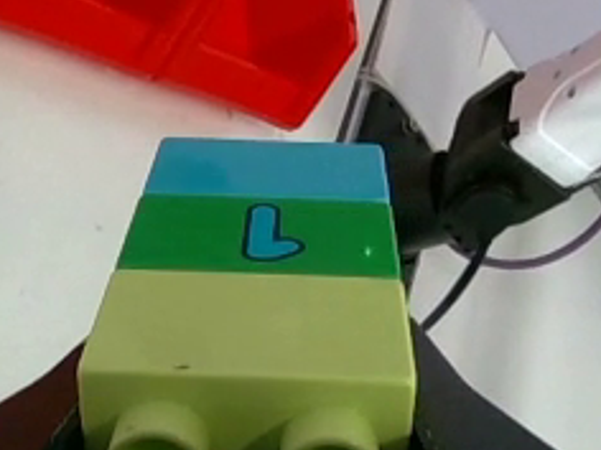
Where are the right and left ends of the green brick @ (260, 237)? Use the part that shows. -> (399, 242) and (119, 231)
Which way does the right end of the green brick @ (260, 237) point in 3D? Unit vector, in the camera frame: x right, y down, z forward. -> x=1.00, y=0.04, z=-0.05
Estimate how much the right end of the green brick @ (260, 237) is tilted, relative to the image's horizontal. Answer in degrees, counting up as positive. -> -2
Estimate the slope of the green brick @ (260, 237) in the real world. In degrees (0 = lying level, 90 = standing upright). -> 52°
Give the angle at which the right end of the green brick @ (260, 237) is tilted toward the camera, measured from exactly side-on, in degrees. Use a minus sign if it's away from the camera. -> 5
